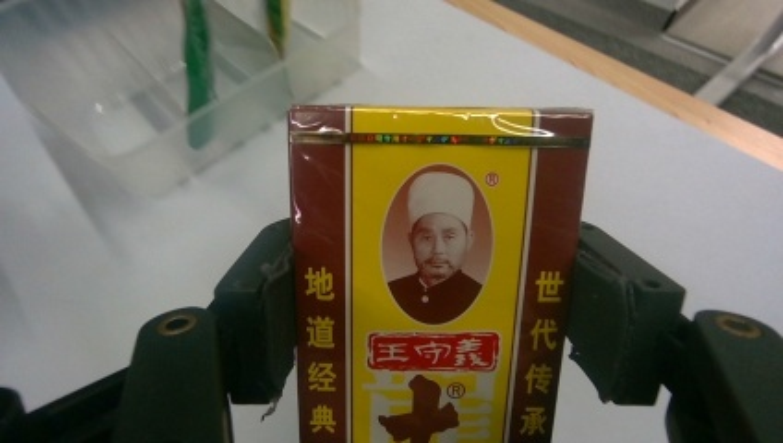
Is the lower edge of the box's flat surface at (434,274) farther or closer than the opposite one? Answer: farther
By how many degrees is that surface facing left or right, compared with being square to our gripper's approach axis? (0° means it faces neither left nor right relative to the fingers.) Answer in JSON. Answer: {"direction": "none", "degrees": 0}
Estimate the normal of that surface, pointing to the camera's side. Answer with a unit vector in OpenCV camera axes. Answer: (0.00, 0.20, -0.98)
